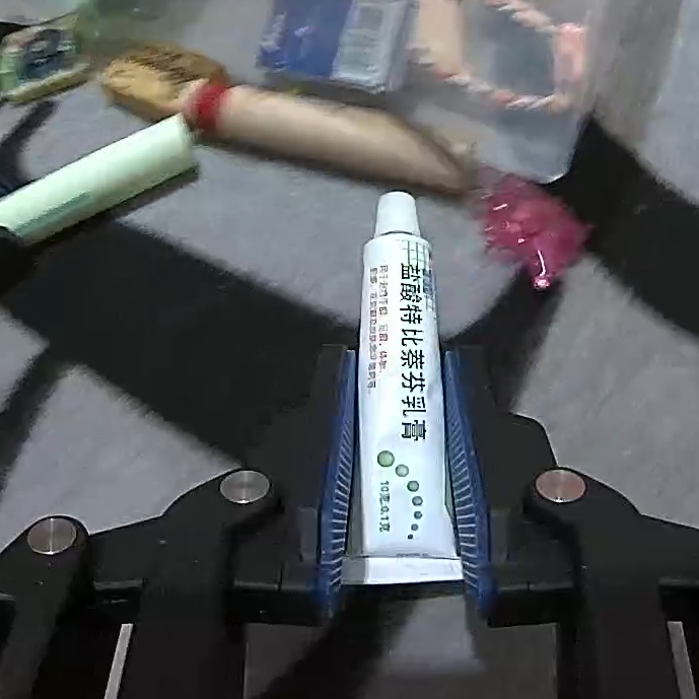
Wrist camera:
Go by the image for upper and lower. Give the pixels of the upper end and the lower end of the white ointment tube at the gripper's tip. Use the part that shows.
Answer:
(394, 192) and (405, 585)
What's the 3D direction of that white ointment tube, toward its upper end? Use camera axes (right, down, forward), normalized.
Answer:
(0.02, -0.87, 0.50)
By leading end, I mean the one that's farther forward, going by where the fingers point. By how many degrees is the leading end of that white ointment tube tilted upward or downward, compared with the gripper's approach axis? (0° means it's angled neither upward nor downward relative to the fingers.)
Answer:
33 degrees up
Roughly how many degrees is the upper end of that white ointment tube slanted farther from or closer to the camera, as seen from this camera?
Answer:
29 degrees farther
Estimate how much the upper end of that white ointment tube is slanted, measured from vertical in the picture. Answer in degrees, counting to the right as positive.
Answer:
-2
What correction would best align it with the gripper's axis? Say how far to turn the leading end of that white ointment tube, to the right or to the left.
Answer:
turn it 1 degree right
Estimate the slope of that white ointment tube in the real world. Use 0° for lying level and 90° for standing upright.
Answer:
7 degrees
